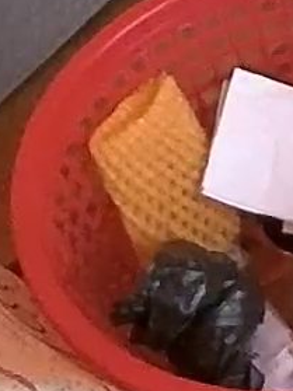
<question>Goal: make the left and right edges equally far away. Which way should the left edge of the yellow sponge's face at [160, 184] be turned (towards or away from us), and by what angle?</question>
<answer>turn it 29° away from us</answer>
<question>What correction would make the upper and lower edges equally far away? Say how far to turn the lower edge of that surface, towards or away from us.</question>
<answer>turn it 11° towards us</answer>
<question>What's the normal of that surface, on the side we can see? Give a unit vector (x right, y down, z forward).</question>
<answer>[0.47, 0.18, -0.87]</answer>
